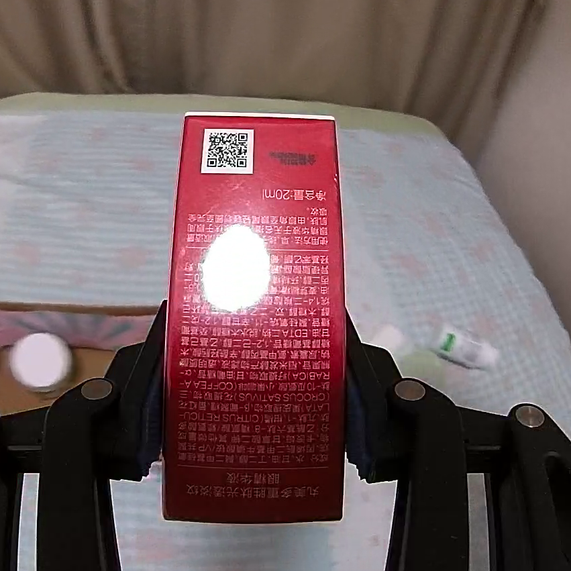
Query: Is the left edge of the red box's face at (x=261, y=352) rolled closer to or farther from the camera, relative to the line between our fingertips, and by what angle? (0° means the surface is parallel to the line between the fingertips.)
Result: 0°
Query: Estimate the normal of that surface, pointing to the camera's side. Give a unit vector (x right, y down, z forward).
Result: [0.08, -0.13, -0.99]
